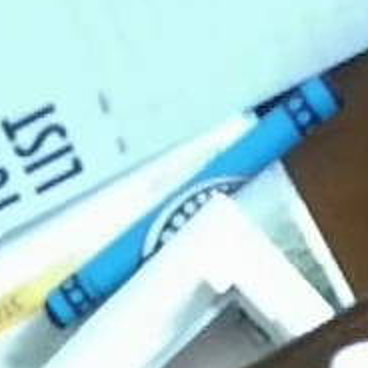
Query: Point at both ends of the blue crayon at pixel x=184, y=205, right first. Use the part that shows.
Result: x=328, y=86 and x=48, y=318
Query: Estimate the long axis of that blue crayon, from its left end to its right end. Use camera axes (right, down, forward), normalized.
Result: [0.78, -0.62, -0.03]
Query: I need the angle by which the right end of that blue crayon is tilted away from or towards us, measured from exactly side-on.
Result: Towards by 2°
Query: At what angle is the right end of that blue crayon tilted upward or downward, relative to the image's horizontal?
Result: Up by 40°
